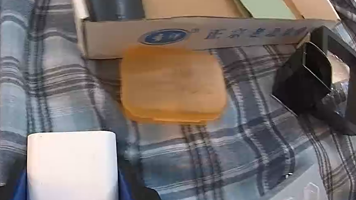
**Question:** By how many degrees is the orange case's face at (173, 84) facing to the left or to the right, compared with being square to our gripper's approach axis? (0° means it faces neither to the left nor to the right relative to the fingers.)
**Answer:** 6° to the left

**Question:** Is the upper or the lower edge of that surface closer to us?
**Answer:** The lower edge

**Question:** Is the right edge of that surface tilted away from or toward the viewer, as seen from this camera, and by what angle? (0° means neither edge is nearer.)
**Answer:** 19° away from the viewer

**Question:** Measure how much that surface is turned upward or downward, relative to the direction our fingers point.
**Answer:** 36° upward

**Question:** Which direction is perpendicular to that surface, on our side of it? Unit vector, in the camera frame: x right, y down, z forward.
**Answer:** x=0.31, y=-0.36, z=-0.88

